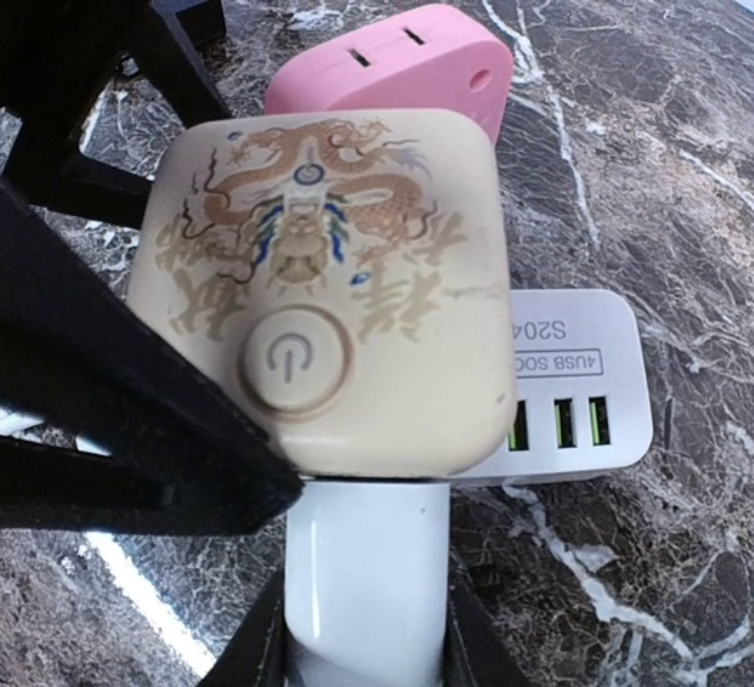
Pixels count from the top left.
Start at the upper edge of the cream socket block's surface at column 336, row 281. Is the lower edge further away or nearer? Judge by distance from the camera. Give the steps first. Normal (right, down, forward): [-0.07, -0.29, -0.96]
Result: nearer
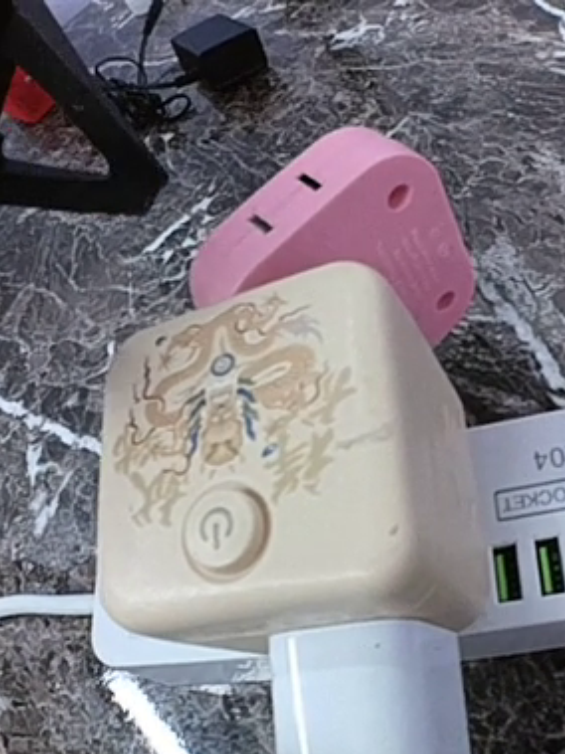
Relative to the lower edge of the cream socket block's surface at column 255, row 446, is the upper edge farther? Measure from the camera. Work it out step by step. Normal (right, down, forward): [-0.45, -0.42, -0.79]
Result: yep
